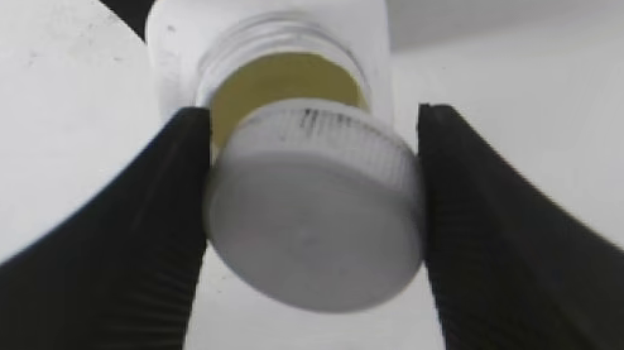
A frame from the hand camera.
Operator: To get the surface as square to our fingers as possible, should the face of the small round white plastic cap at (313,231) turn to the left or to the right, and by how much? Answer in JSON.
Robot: {"turn": "right", "degrees": 10}
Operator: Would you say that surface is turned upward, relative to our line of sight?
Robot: No.
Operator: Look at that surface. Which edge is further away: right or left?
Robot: Left.
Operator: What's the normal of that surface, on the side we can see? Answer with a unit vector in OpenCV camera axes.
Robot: (-0.17, 0.56, -0.81)
